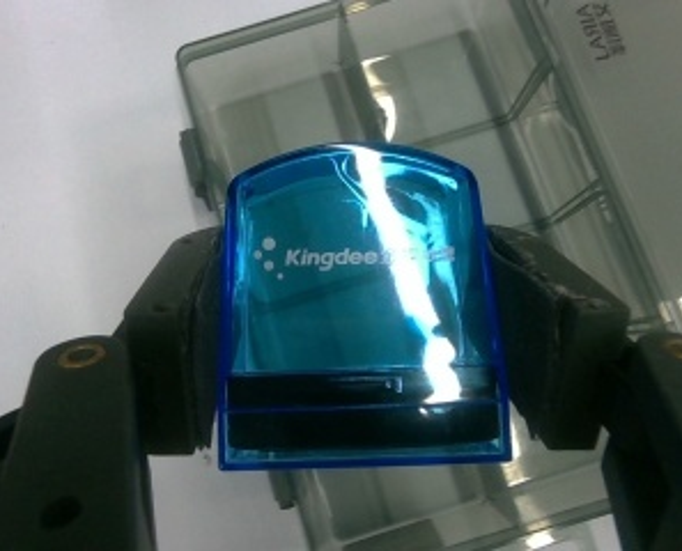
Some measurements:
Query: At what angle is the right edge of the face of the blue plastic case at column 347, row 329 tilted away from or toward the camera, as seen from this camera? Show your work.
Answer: Normal (right, down, forward): [0.03, -0.20, -0.98]
Result: Away from the camera by 3°.
